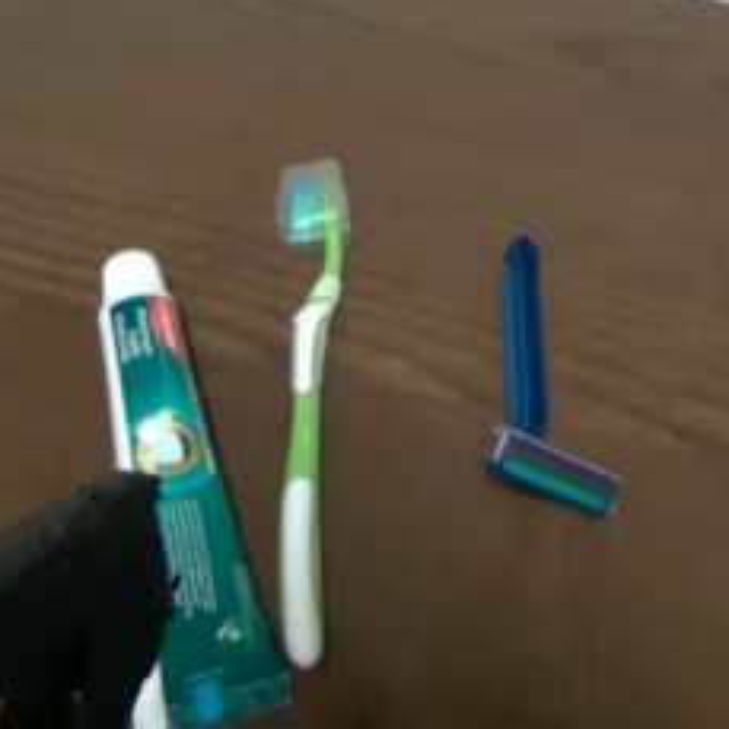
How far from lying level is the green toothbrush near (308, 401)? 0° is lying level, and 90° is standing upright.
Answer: 0°
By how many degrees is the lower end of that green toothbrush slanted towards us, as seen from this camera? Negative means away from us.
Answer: 45
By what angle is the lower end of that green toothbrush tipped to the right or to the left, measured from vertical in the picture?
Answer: 4° left
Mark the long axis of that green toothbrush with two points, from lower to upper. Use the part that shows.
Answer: (291, 668) and (324, 160)
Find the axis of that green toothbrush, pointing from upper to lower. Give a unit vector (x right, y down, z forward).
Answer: (0.01, 0.71, -0.70)
